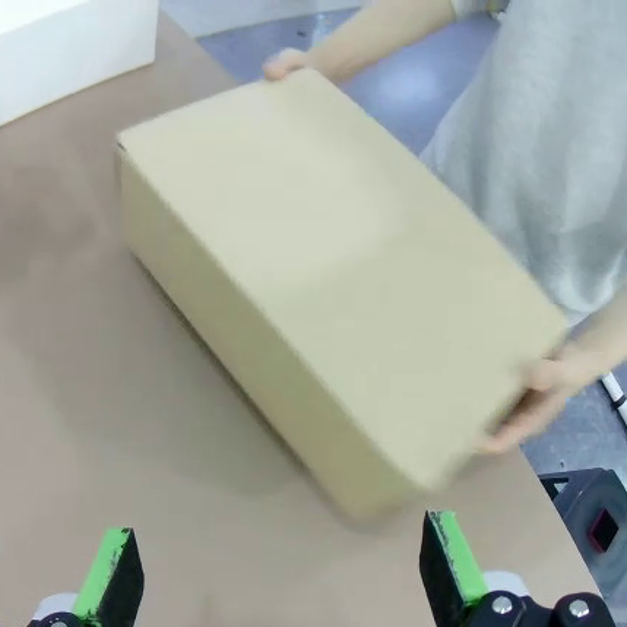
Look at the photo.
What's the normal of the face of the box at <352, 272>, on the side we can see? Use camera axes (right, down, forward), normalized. [0.21, -0.43, -0.88]
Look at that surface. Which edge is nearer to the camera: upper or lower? Lower.
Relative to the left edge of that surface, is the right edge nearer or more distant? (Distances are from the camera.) More distant.
